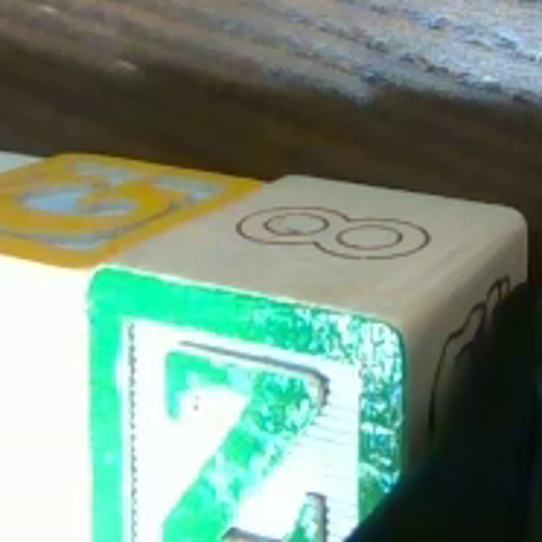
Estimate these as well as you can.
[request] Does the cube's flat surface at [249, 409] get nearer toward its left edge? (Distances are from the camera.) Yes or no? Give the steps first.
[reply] Normal (right, down, forward): (-0.50, 0.32, -0.81)
Result: No
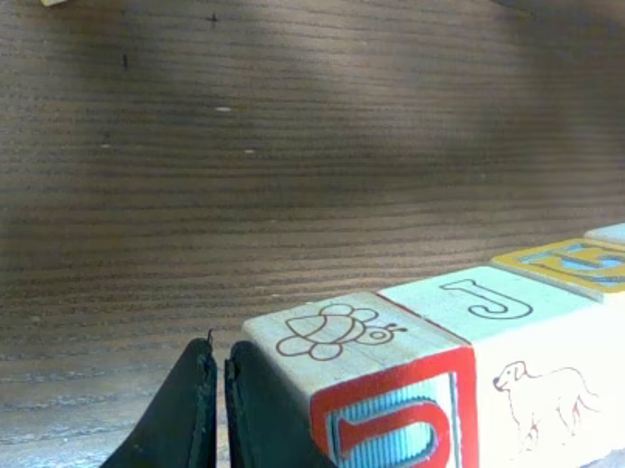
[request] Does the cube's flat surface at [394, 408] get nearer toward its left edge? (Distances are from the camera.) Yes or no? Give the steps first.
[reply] Normal (right, down, forward): (0.47, 0.10, -0.88)
Result: Yes
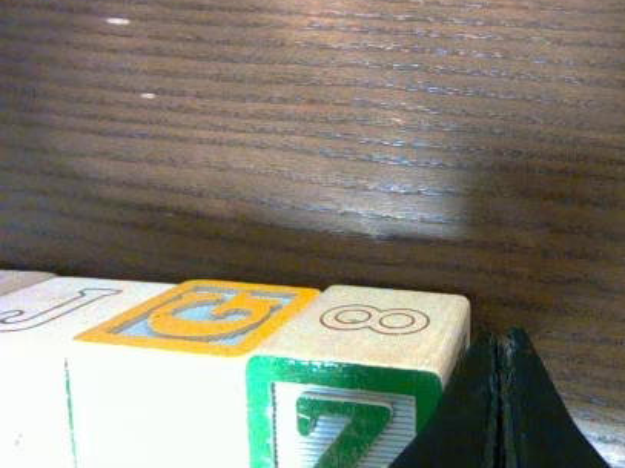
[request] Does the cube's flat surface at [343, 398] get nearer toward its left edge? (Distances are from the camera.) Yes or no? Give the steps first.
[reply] Normal (right, down, forward): (-0.38, 0.22, -0.90)
Result: No
